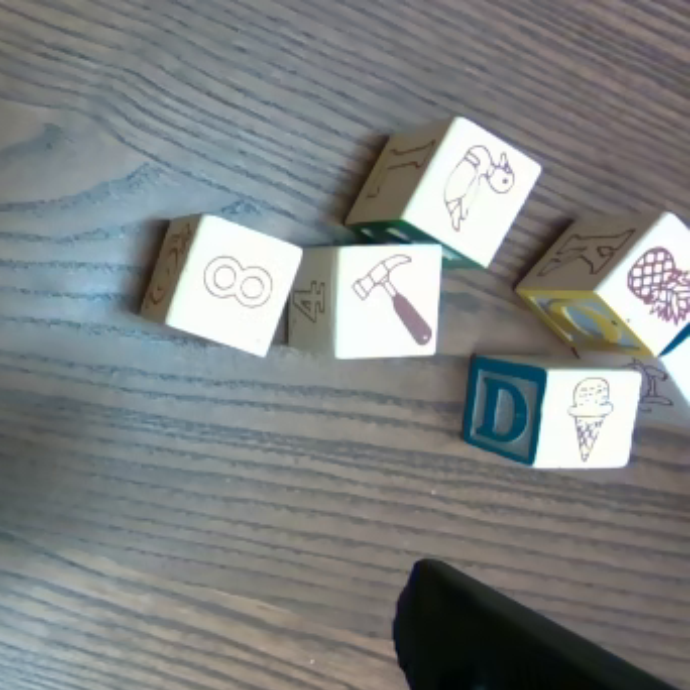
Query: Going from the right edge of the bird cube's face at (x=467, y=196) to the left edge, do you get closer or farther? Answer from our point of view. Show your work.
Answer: Normal (right, down, forward): [0.50, 0.12, -0.86]
Result: closer
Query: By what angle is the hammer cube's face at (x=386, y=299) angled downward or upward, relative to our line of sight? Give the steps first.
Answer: Normal (right, down, forward): [0.50, 0.13, -0.86]
Result: 5° down
